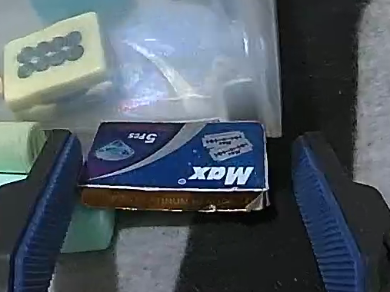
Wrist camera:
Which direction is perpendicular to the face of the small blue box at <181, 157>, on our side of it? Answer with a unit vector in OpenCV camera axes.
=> (-0.05, -0.64, -0.77)
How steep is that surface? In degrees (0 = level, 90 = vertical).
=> 15 degrees
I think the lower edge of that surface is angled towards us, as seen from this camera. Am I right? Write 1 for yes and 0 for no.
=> 1
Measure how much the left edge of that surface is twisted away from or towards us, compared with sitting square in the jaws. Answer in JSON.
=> {"direction": "away", "degrees": 4}
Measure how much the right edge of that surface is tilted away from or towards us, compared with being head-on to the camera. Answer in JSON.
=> {"direction": "towards", "degrees": 5}
